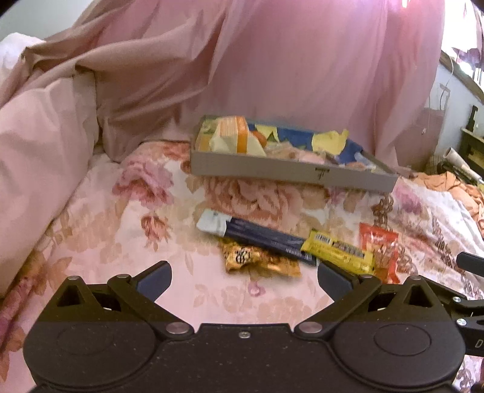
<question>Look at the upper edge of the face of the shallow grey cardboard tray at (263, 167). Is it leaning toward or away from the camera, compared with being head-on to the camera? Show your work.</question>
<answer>Normal (right, down, forward): x=0.06, y=0.58, z=-0.81
Result: toward the camera</answer>
